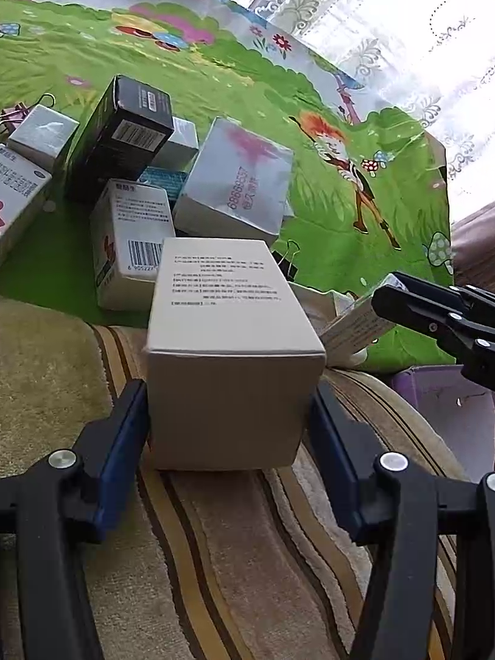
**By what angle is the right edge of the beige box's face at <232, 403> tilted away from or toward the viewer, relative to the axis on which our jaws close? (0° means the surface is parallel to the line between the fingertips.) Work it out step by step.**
Normal (right, down, forward): x=0.12, y=0.54, z=-0.83
Line between the fingertips: x=1.00, y=0.00, z=0.07
Result: 3° away

